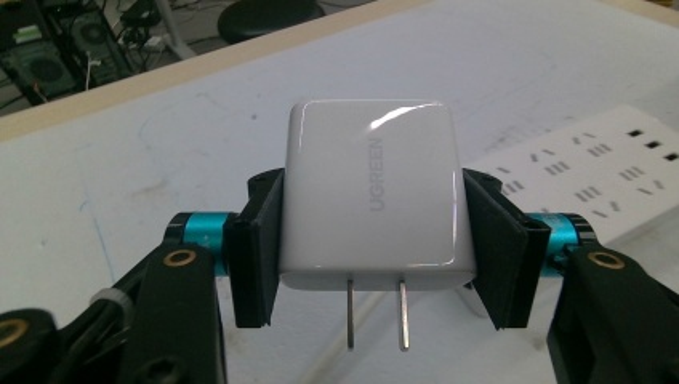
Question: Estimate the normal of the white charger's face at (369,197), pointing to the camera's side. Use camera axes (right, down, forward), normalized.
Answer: (-0.03, -0.43, -0.90)

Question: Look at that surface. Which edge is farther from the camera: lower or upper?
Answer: The upper edge

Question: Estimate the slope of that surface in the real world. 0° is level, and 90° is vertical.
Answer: 15°

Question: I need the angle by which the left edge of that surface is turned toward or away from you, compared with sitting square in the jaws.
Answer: 2° away from me

